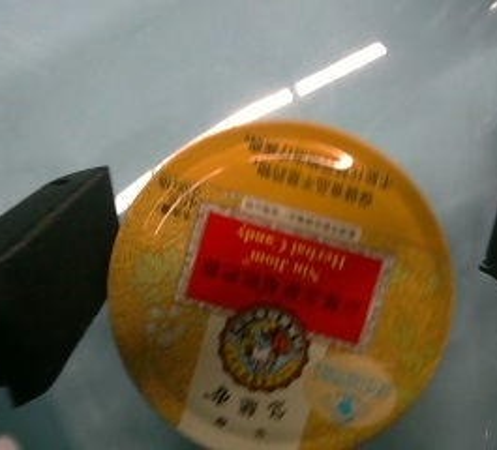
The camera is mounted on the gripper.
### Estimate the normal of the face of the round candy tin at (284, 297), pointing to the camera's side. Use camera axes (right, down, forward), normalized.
[-0.07, 0.00, -1.00]

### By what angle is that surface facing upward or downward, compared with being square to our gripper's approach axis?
Up by 17 degrees.

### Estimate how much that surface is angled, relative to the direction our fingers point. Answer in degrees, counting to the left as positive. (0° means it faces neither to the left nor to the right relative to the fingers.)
0

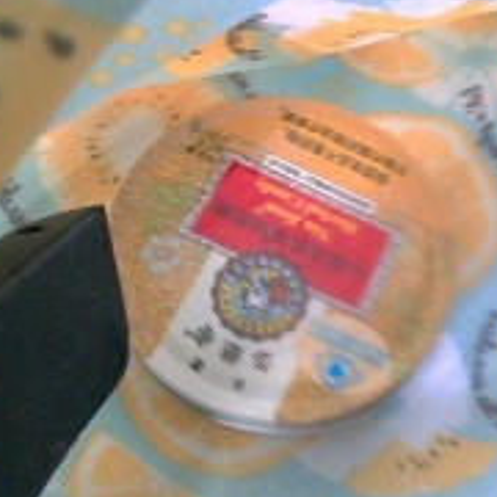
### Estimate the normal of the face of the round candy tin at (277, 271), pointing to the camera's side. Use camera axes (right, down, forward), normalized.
[-0.01, -0.40, -0.92]

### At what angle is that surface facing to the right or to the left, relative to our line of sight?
Right by 2 degrees.

